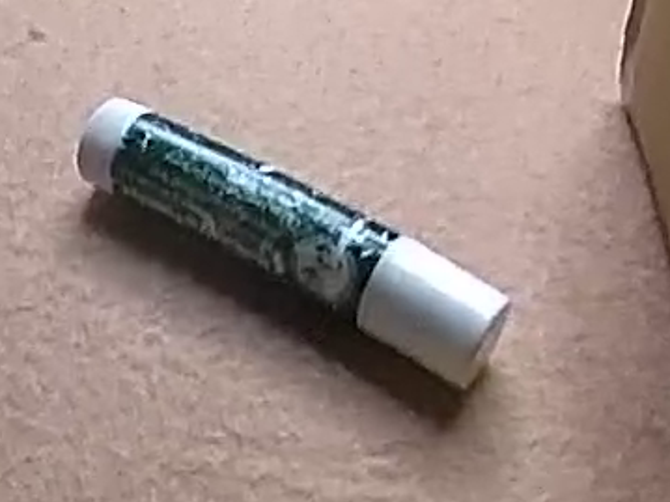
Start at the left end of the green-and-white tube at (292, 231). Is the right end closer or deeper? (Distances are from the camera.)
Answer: Closer
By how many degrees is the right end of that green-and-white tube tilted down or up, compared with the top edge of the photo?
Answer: Down by 29°
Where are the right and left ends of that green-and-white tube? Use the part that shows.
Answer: (491, 350) and (83, 127)
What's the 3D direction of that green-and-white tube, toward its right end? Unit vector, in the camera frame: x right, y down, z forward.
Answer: x=0.85, y=0.45, z=-0.28
